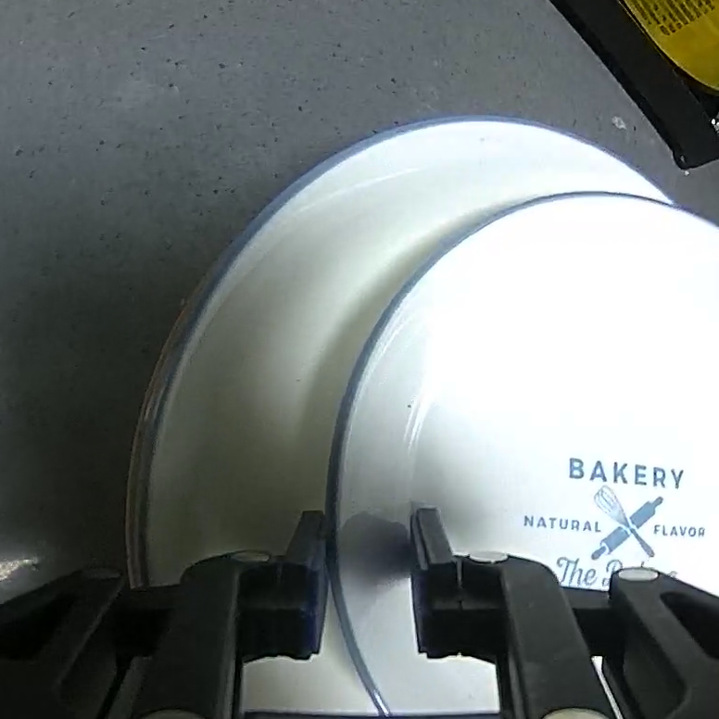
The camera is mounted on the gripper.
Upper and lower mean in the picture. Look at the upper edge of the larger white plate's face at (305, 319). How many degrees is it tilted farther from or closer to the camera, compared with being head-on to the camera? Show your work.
Normal (right, down, forward): x=0.36, y=-0.07, z=-0.93
Result: farther by 8 degrees

